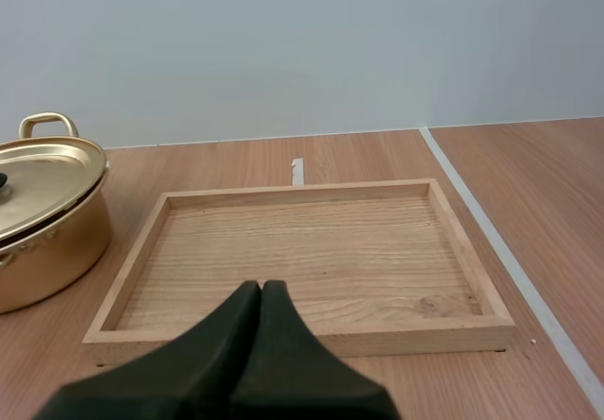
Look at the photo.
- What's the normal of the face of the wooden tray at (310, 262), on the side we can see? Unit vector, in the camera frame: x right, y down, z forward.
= x=-0.06, y=-0.78, z=-0.62
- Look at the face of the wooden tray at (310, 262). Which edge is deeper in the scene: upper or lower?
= the upper edge
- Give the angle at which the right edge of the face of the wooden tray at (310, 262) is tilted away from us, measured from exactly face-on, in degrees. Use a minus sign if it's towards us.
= -4
